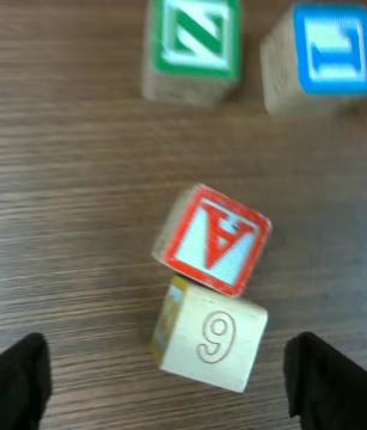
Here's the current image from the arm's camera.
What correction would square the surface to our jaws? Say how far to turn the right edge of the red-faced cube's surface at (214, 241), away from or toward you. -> Turn it toward me by 6 degrees
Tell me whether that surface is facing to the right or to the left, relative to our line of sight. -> Right
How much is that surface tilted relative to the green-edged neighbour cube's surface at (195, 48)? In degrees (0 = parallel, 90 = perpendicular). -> 3 degrees
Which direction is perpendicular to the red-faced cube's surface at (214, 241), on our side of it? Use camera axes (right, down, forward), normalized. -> (0.13, -0.01, -0.99)
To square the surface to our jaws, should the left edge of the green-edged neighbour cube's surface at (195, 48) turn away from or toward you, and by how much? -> Turn it away from me by 6 degrees
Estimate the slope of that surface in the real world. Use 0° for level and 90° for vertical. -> 5 degrees
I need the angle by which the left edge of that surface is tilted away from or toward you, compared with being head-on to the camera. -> Toward by 10 degrees
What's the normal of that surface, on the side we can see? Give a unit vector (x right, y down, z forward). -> (0.13, 0.05, -0.99)
